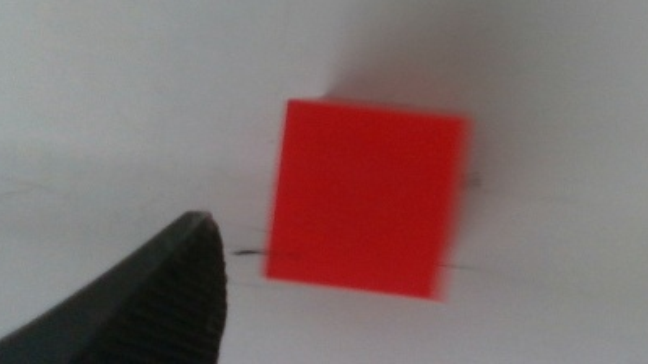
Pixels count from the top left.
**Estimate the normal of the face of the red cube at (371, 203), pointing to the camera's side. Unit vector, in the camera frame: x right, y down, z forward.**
[-0.18, 0.18, -0.97]

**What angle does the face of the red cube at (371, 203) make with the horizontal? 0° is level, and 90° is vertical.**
2°

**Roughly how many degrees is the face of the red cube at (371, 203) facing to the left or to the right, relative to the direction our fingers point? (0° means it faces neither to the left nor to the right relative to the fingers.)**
4° to the left

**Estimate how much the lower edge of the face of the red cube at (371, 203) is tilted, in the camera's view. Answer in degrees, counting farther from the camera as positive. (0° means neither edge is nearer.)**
12

